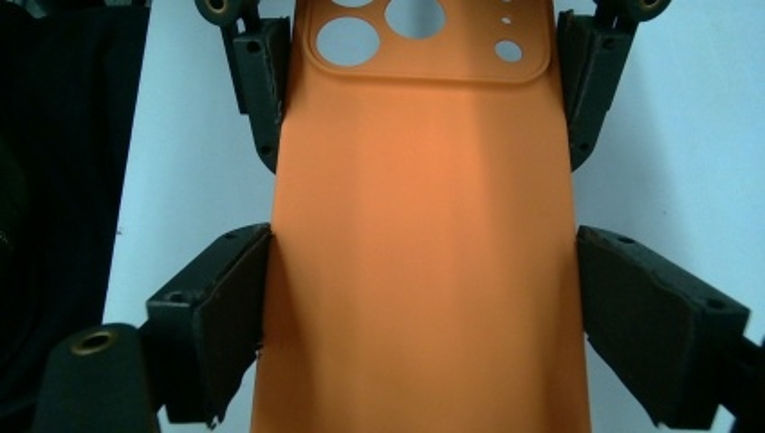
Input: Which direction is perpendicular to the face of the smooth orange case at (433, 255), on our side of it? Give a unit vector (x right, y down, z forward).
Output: x=0.01, y=-0.21, z=-0.98
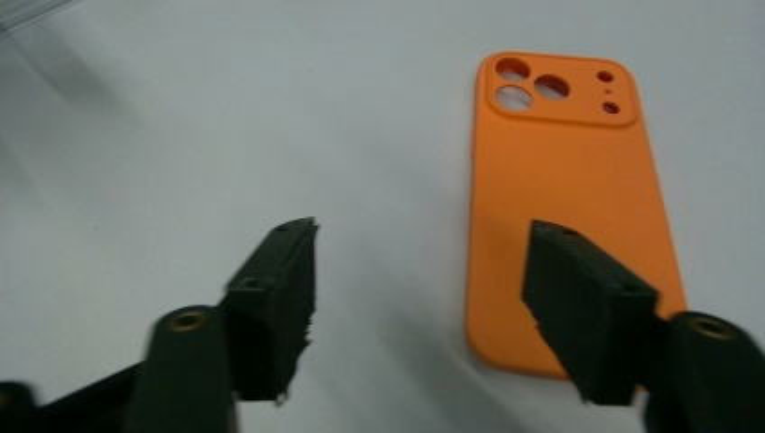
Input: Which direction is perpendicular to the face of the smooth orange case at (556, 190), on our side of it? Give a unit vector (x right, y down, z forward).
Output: x=-0.03, y=-0.47, z=-0.88
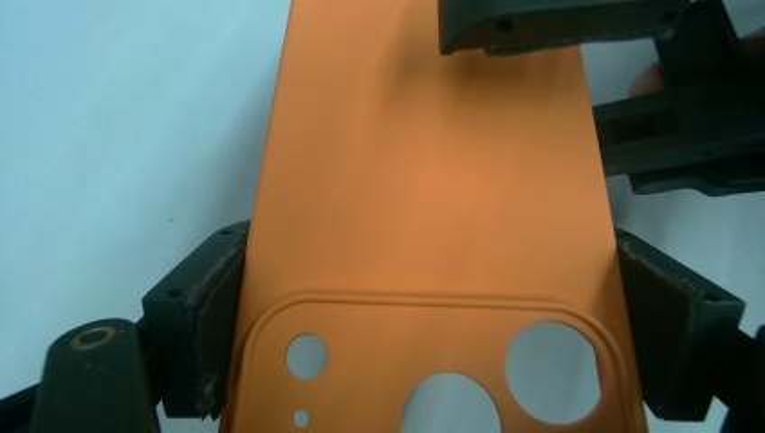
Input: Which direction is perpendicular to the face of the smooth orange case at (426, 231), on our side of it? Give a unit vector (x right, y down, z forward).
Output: x=-0.01, y=-0.32, z=-0.95
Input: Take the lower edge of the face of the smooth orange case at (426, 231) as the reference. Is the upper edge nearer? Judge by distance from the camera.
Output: no
